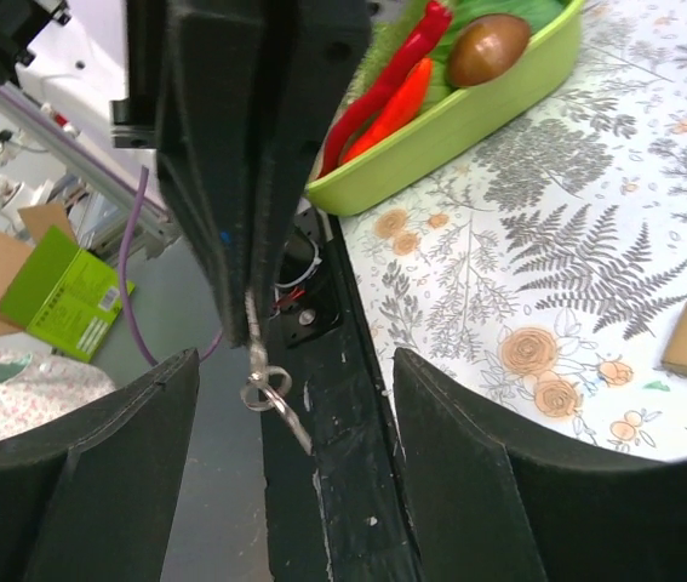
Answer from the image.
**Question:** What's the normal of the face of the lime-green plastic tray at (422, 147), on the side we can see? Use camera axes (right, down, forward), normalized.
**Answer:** x=0.32, y=0.83, z=-0.46

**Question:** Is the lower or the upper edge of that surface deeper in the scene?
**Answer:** the lower edge

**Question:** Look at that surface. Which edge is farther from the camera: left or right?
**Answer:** the right edge

